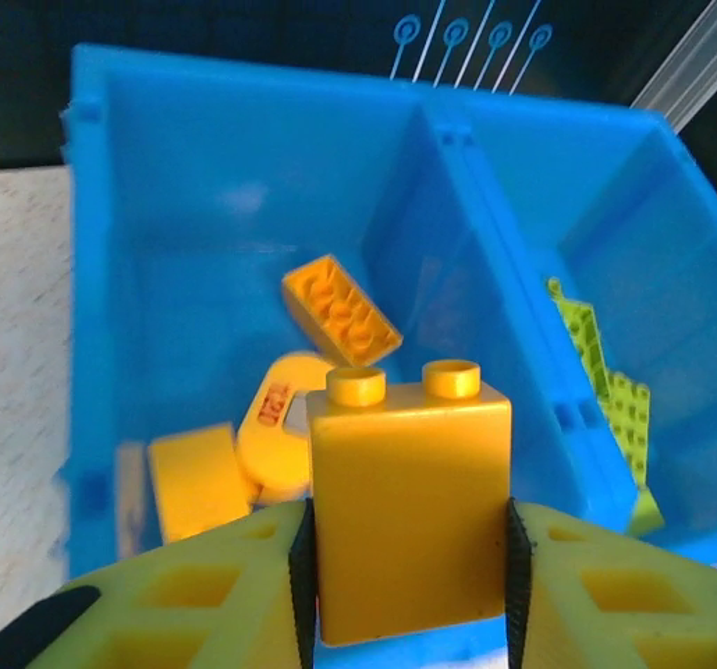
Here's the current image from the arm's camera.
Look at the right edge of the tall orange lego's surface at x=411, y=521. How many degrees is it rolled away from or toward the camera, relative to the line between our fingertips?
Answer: away from the camera by 11°
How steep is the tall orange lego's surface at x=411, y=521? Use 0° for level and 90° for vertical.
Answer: 40°
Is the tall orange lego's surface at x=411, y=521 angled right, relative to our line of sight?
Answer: yes
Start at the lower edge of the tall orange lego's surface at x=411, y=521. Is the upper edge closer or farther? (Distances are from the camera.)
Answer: closer
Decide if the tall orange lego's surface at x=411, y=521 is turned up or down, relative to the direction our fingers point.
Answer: up
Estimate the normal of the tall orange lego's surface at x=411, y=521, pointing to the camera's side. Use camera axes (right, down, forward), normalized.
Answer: [0.09, 0.16, -0.98]
